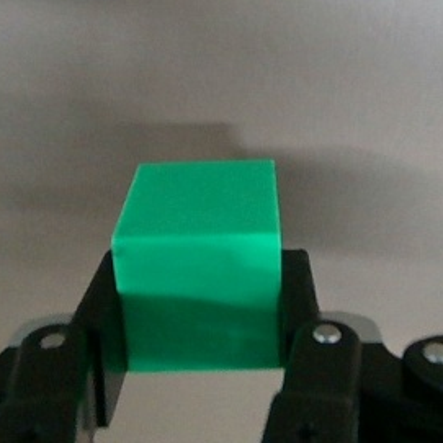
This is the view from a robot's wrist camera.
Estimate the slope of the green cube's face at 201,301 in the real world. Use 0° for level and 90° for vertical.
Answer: 2 degrees
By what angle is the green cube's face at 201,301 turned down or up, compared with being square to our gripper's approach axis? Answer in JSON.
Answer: {"direction": "down", "degrees": 4}
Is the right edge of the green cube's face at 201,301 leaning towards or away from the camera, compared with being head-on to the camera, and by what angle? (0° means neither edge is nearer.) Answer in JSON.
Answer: {"direction": "towards", "degrees": 6}
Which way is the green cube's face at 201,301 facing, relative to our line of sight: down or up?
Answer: down
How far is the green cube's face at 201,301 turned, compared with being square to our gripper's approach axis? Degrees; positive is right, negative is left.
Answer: -2
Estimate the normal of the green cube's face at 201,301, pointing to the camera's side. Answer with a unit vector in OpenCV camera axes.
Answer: (-0.07, 0.43, -0.90)
